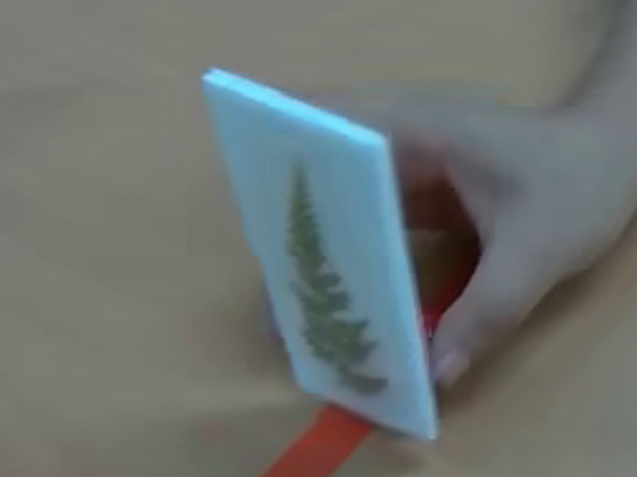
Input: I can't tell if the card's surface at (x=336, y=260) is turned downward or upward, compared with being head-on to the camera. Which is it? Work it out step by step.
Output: Normal (right, down, forward): x=-0.63, y=0.51, z=-0.58
Result: down
